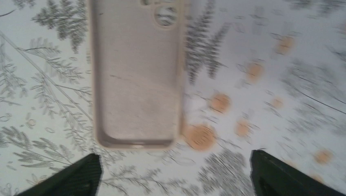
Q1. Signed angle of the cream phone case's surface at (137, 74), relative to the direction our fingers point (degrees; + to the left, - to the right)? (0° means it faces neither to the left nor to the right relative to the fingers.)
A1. -6

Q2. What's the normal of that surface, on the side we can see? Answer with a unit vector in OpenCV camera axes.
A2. x=0.07, y=0.24, z=-0.97

